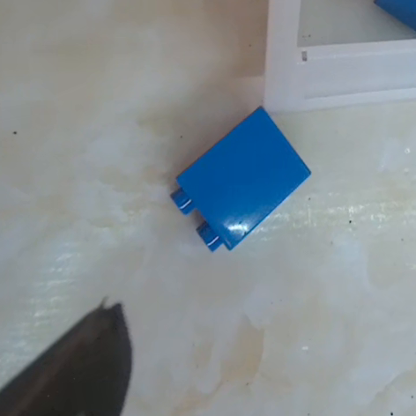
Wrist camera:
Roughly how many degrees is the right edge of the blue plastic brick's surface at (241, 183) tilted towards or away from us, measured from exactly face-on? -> 6 deg away from us
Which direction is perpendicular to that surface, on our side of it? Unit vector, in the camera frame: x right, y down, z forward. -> (0.05, 0.01, -1.00)
